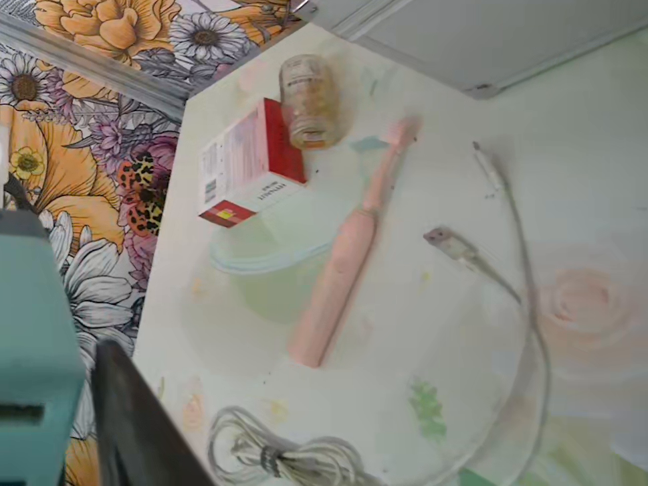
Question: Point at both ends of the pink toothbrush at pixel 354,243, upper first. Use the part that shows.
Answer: 409,118 and 300,364

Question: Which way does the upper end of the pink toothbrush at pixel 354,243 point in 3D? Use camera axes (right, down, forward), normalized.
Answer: (0.41, -0.91, -0.05)

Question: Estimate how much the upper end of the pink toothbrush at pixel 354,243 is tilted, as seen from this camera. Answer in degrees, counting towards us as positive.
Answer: 2

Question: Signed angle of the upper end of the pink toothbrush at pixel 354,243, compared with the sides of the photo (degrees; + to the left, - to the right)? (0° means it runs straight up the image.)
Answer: -24

